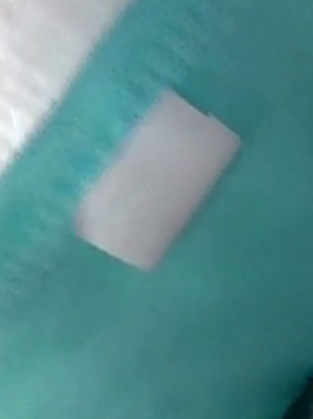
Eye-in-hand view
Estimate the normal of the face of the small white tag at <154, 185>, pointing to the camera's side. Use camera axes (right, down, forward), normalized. [-0.08, 0.34, -0.94]
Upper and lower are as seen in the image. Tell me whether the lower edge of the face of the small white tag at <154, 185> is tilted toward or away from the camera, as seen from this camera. away from the camera
